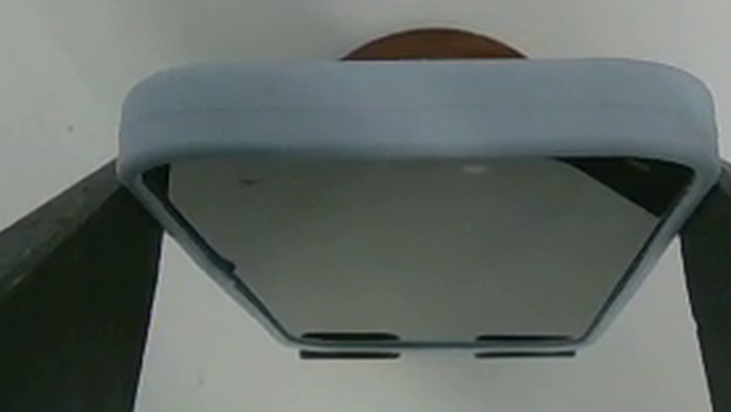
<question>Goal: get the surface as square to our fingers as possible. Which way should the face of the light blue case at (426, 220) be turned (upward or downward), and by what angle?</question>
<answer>Turn it 15 degrees up.</answer>
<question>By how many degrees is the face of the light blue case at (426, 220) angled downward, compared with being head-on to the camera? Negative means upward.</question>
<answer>75</answer>
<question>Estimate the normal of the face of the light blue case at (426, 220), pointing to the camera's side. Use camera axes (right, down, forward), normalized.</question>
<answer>x=-0.01, y=0.96, z=-0.28</answer>
